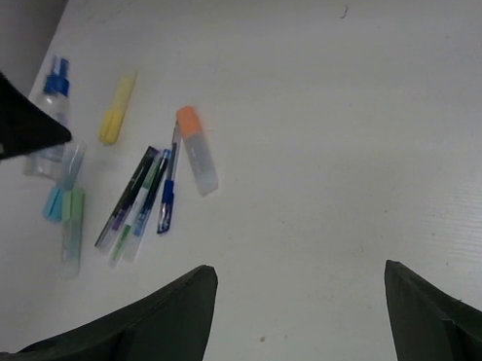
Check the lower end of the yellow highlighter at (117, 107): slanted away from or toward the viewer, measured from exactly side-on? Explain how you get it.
Ends: lower (103, 144); upper (131, 71)
Axis, upper to lower (right, down, forward): (-0.19, 0.87, -0.45)
Result: Toward
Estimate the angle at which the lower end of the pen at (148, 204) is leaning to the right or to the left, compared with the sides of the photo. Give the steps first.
Ends: lower (127, 260); upper (169, 149)
Result: 21° left
